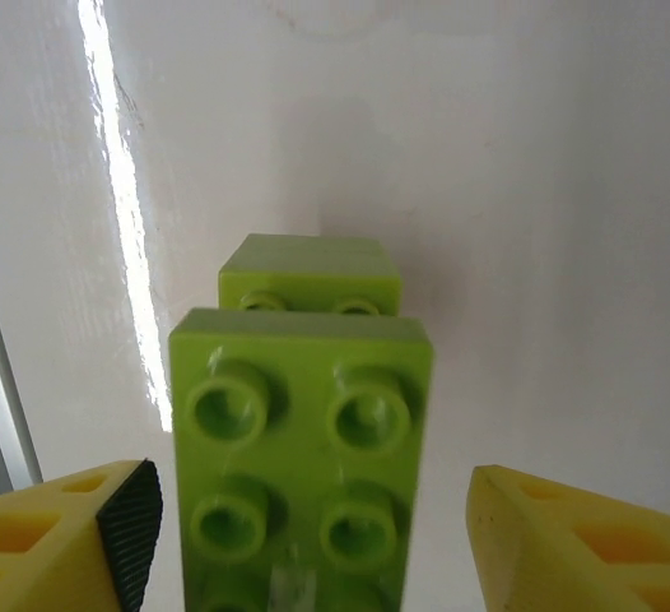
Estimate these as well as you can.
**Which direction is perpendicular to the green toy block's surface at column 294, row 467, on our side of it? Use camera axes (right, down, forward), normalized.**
[0.02, 0.24, -0.97]

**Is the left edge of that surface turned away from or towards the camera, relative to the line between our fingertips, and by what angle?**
away by 2°

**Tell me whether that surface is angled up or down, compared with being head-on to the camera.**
down

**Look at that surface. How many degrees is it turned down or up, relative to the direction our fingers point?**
up by 13°

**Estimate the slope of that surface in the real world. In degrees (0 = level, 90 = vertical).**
4°

